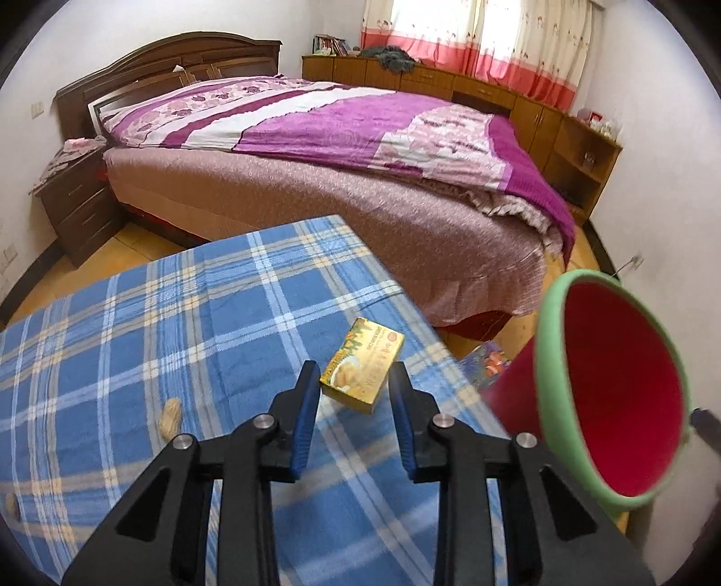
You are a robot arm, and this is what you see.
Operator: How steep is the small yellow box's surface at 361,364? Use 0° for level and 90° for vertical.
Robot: 6 degrees
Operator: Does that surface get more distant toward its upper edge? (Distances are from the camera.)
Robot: Yes
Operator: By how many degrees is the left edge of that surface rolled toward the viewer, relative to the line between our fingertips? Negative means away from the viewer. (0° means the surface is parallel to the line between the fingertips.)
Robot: -1
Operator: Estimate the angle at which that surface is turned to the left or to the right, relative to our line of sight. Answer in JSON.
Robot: {"direction": "right", "degrees": 1}
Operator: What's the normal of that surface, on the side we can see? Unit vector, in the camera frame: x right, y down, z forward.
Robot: (0.01, -0.65, -0.76)
